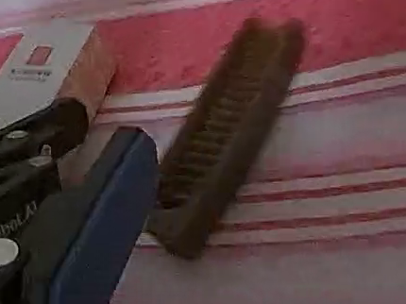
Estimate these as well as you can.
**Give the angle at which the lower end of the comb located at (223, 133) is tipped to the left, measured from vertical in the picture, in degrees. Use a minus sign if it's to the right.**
25

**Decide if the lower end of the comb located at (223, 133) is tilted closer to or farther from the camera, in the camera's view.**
closer

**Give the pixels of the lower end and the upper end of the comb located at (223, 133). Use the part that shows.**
(168, 253) and (280, 14)

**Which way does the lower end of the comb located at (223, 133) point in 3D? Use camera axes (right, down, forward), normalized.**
(-0.39, 0.81, -0.43)

